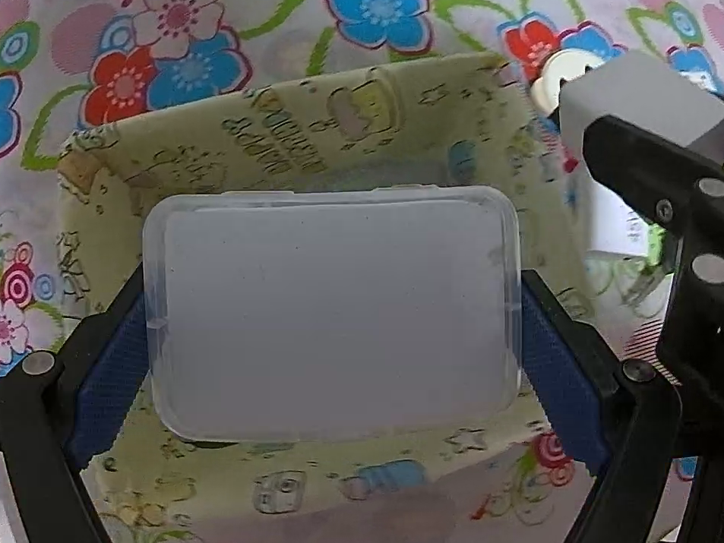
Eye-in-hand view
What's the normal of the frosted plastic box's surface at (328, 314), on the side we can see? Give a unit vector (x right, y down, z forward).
[0.11, 0.05, -0.99]
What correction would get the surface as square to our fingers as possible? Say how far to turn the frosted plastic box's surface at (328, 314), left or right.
Turn it left by 2°.
